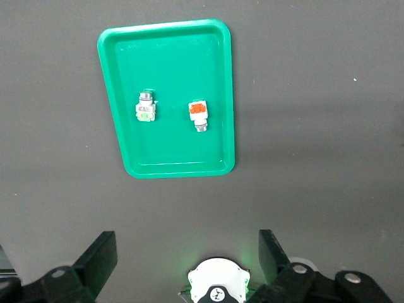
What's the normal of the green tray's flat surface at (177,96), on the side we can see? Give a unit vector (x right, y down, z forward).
[-0.06, 0.40, -0.92]
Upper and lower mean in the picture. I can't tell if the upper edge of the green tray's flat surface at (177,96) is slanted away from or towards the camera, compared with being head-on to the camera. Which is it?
towards the camera
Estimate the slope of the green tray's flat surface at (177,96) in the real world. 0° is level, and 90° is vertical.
0°
